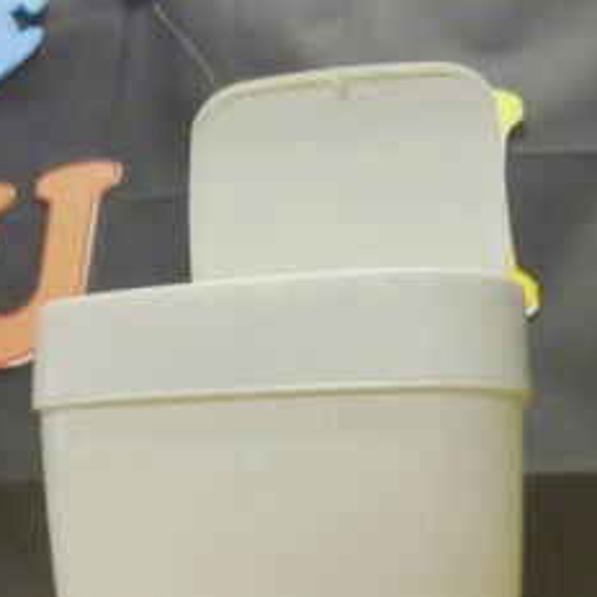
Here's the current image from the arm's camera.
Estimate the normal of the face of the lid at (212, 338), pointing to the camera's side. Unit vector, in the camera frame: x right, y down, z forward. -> x=-0.23, y=-0.20, z=-0.95
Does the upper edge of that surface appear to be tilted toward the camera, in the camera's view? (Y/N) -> N
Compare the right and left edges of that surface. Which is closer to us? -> right
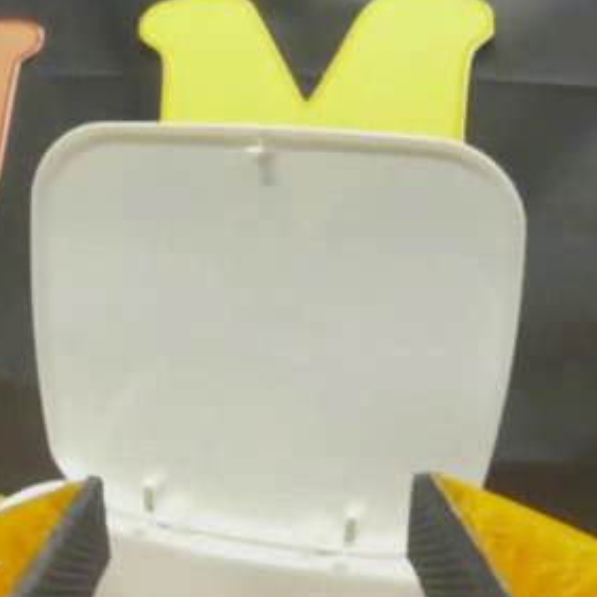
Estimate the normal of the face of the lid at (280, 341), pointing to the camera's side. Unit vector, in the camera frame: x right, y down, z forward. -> x=-0.18, y=0.27, z=-0.95
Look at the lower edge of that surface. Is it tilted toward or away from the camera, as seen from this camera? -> away
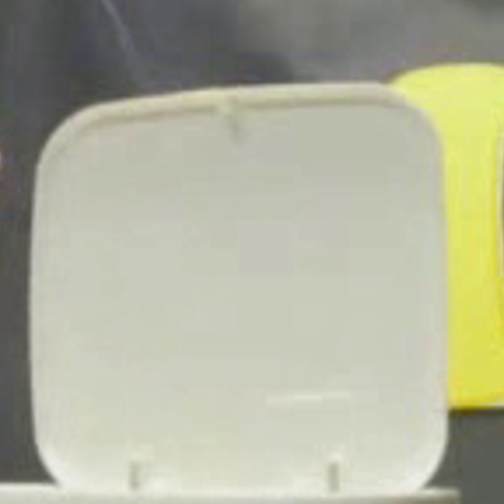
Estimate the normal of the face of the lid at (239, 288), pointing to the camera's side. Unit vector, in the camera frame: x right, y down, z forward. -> x=-0.28, y=-0.18, z=-0.94
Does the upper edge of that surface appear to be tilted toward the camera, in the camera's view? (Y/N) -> N
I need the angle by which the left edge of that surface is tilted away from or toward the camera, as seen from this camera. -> away by 17 degrees
